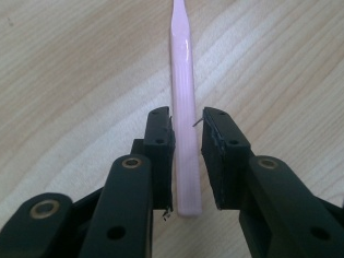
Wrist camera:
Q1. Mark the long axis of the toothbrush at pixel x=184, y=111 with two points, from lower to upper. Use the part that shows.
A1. x=189, y=216 and x=178, y=0

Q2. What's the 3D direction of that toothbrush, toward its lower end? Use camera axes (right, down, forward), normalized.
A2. (0.04, 0.99, -0.16)

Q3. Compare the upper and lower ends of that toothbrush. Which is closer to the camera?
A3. The lower end

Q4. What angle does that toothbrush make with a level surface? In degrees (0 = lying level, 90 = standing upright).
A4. 3°

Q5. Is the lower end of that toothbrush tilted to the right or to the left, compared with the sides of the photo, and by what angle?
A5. To the right by 3°

